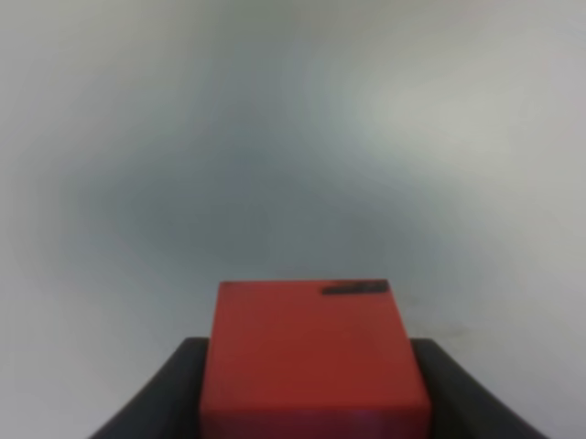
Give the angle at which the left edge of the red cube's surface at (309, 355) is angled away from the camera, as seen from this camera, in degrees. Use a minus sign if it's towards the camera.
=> -3
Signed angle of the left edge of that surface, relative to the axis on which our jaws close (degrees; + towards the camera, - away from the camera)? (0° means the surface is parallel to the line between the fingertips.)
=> 1
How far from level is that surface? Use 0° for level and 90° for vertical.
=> 80°
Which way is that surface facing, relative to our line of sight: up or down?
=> Up
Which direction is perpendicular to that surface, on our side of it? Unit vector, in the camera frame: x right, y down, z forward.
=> [0.01, -0.90, -0.44]
